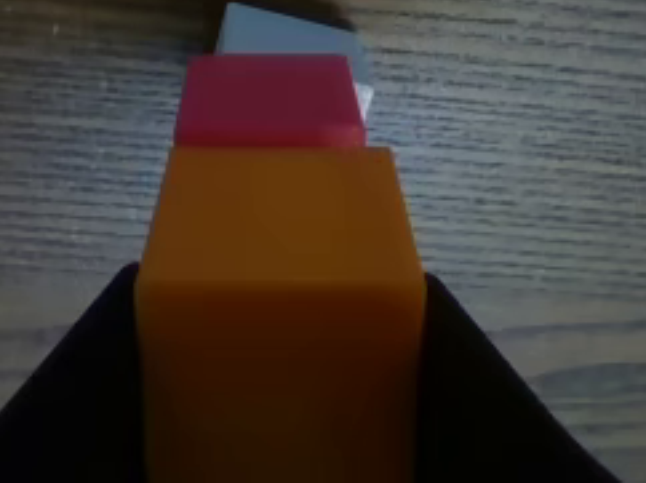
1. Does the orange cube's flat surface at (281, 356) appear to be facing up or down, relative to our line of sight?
down
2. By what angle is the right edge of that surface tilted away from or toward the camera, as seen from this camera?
away by 2°
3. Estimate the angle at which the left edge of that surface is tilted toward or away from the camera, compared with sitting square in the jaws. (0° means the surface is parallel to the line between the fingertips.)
toward by 5°
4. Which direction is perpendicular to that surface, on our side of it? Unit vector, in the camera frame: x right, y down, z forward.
(0.07, 0.47, -0.88)
